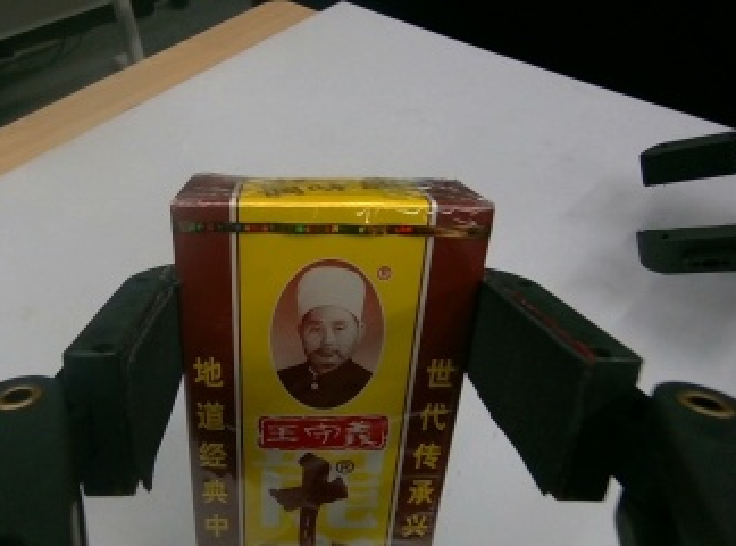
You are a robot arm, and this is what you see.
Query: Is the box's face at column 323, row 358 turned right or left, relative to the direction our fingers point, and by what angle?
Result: 0°.
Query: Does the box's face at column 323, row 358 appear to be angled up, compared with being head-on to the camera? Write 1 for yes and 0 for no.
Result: 0
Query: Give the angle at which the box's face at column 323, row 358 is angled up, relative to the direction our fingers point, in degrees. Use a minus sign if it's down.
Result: -2
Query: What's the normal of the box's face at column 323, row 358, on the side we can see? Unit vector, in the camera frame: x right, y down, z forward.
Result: x=0.16, y=0.33, z=-0.93
